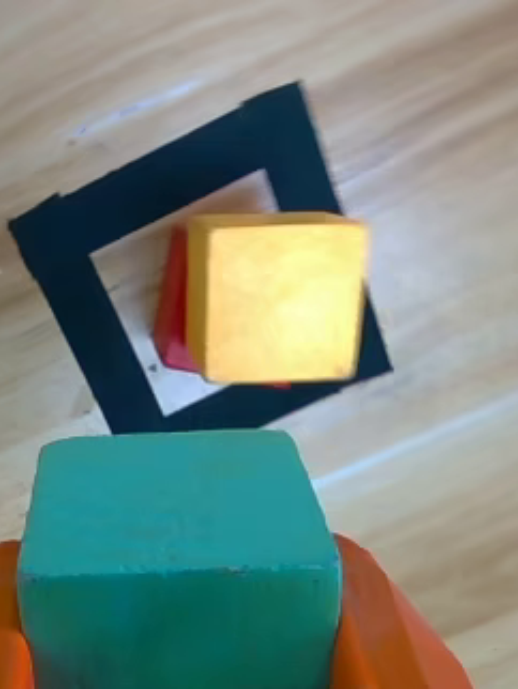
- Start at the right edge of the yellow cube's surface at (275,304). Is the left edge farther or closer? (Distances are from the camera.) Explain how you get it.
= Normal (right, down, forward): [0.18, 0.21, -0.96]
Result: Closer
